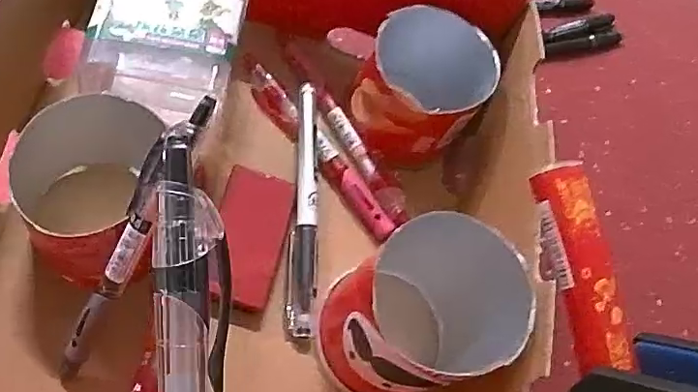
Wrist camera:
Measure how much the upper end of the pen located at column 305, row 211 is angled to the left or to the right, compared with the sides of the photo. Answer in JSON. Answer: {"direction": "right", "degrees": 2}
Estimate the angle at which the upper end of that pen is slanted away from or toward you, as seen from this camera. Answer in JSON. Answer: {"direction": "away", "degrees": 19}
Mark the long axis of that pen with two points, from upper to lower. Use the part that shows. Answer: column 307, row 81 and column 298, row 341
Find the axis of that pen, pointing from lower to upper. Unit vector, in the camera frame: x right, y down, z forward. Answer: (0.01, -0.94, 0.34)
